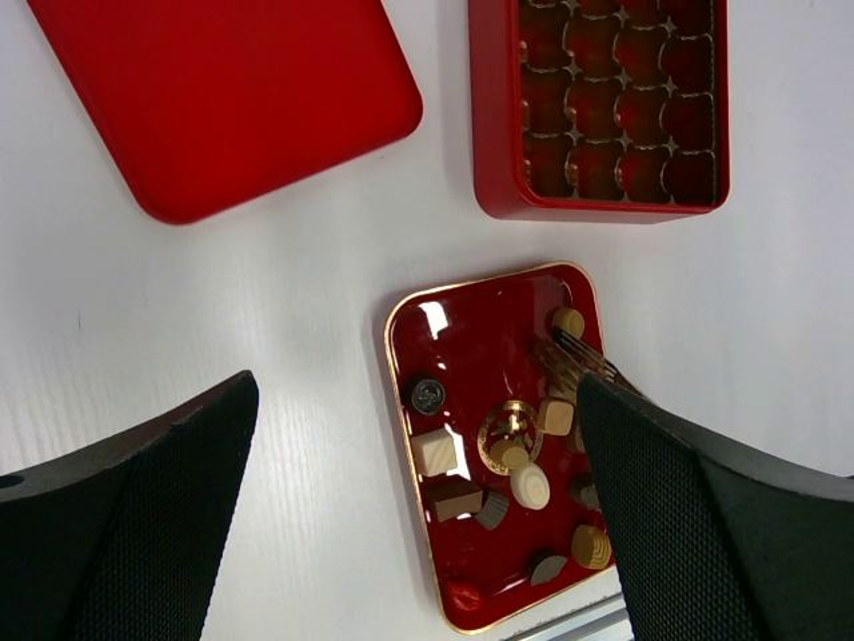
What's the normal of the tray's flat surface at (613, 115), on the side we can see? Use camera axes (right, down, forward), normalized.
x=0.34, y=0.03, z=-0.94
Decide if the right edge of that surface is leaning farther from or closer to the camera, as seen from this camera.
farther
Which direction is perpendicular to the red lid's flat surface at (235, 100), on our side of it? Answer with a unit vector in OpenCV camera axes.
x=0.37, y=0.02, z=-0.93
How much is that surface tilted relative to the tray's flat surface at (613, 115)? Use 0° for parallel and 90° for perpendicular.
2°
